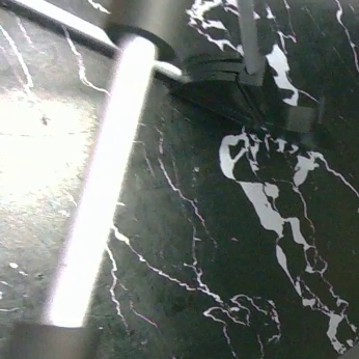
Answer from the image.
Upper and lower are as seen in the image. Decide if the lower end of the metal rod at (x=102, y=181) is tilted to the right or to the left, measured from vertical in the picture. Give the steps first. Ends: lower (x=62, y=327); upper (x=143, y=38)
Result: To the left.
